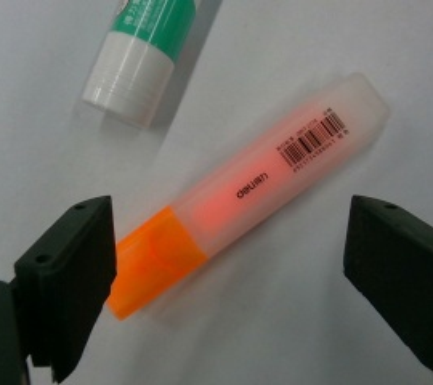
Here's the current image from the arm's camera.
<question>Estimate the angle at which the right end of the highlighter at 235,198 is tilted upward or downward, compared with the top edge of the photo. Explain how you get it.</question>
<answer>Ends: right 378,94; left 101,295
Result: 36 degrees up.</answer>
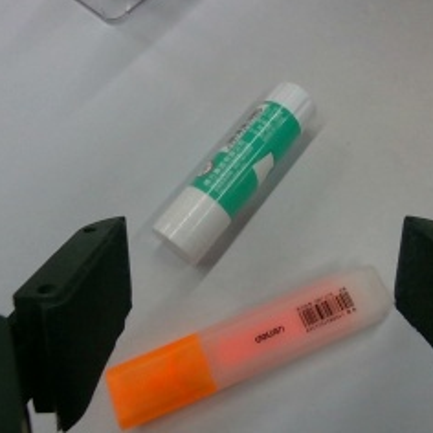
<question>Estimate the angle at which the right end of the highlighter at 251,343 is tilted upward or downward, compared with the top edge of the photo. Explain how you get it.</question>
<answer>Ends: right 382,284; left 112,405
Result: 24 degrees up.</answer>
